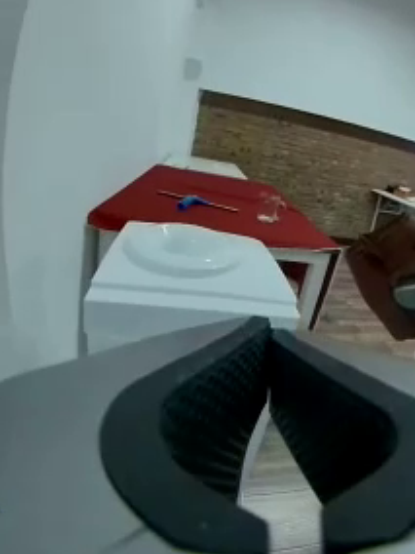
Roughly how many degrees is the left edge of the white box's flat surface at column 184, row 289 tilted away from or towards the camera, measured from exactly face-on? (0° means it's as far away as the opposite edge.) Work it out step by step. Normal (right, down, forward): (0.16, -0.77, -0.62)
Result: Towards the camera by 10°.
